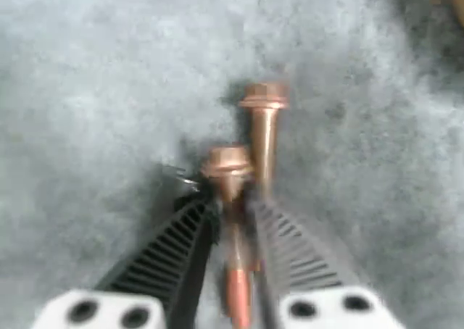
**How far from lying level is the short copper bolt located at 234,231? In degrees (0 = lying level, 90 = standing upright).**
10°

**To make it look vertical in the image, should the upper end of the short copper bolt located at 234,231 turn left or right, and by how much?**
turn it 5° right

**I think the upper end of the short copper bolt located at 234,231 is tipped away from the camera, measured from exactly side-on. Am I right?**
no

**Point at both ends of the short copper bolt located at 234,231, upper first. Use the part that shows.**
227,146 and 242,328

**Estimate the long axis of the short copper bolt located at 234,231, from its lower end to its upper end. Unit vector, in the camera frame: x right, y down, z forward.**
(-0.08, -0.97, -0.25)

